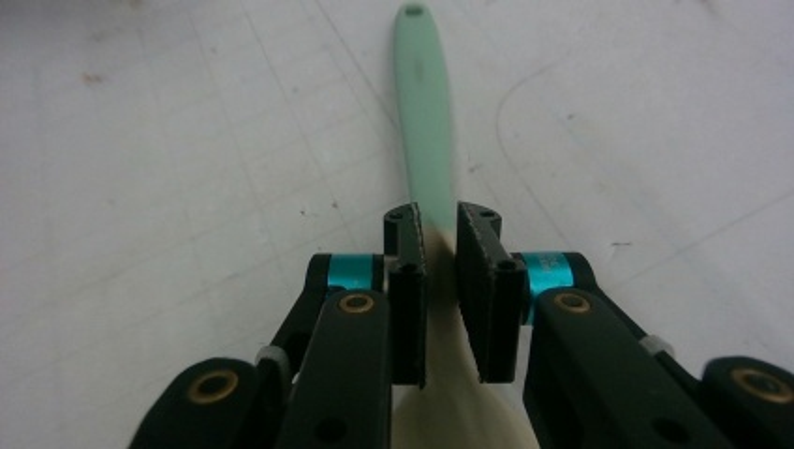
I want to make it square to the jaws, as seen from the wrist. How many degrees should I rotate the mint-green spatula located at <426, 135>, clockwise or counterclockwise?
Turn it CW by 5 degrees.
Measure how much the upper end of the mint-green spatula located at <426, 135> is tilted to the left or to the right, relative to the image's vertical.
Left by 7 degrees.
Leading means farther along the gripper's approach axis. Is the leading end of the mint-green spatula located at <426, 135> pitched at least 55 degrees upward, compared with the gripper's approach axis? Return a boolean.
False
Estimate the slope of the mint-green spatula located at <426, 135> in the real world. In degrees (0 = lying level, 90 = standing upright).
1 degree.
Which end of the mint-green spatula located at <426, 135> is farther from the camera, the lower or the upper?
Upper.
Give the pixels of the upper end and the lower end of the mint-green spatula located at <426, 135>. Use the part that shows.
<410, 2> and <441, 253>
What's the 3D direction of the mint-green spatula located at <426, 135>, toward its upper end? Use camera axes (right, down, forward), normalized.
[-0.06, -0.90, 0.44]
